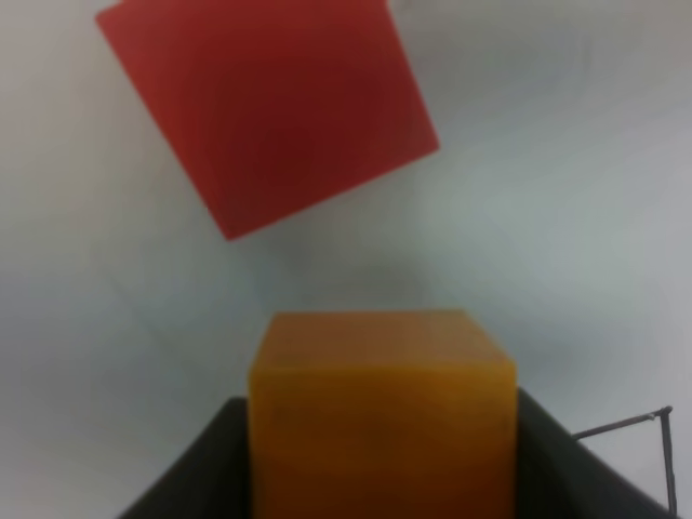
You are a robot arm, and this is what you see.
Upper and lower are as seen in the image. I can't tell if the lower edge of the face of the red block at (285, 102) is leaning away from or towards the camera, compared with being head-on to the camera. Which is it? away from the camera
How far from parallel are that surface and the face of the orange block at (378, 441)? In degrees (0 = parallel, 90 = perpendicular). 20°
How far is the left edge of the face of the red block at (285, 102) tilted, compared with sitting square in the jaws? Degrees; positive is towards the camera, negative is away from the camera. 6
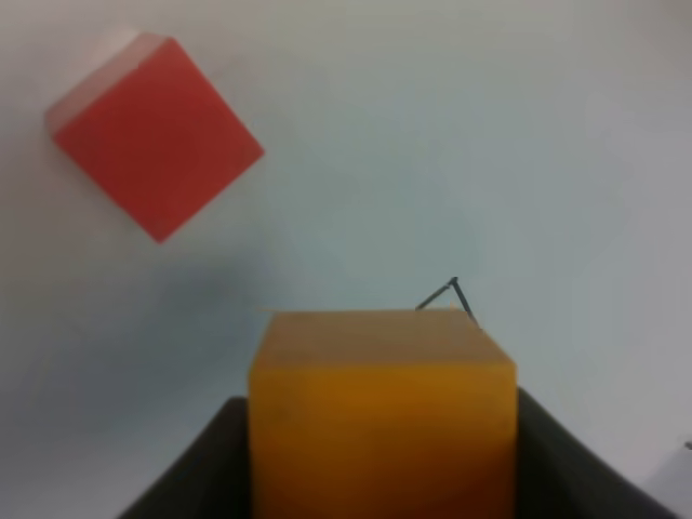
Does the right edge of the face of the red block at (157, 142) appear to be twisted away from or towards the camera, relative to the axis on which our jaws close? away from the camera
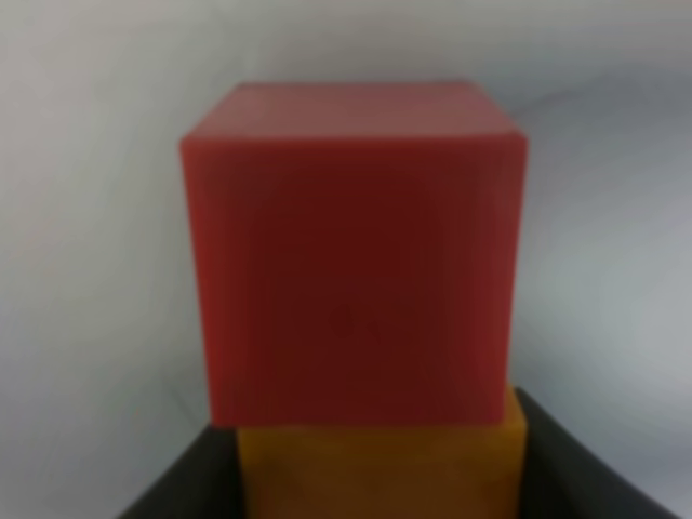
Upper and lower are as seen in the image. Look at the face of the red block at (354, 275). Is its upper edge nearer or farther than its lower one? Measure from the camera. nearer
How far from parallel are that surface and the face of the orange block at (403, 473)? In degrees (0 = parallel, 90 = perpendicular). 2°
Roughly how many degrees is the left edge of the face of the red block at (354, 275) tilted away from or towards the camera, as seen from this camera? towards the camera by 2°
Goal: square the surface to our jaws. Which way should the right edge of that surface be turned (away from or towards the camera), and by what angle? turn it towards the camera by 1°
